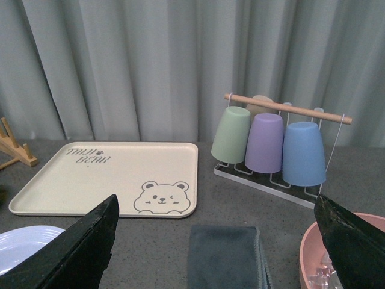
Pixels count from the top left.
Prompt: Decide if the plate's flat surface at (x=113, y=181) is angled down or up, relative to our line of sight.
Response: up

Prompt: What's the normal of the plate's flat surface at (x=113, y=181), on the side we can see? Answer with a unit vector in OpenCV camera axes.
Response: [-0.02, -0.87, -0.49]

